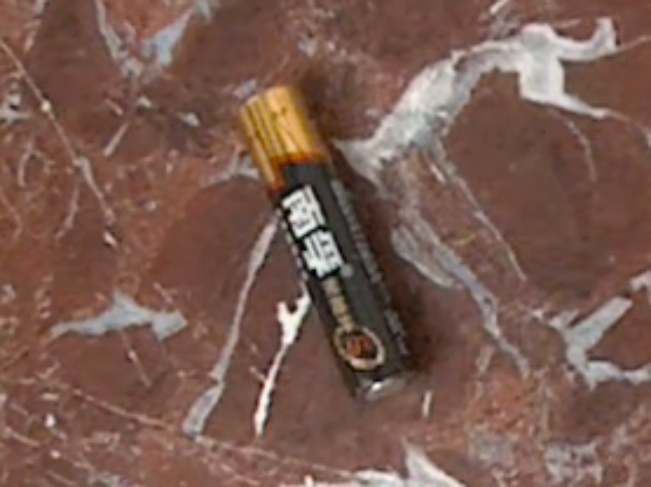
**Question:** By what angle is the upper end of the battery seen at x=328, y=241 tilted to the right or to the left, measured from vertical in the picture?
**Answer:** Left by 21 degrees.

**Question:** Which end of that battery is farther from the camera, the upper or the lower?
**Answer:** Upper.

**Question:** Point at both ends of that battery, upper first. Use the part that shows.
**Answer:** x=268, y=87 and x=386, y=392

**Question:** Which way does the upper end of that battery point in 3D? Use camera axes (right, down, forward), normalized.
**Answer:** x=-0.36, y=-0.88, z=0.31

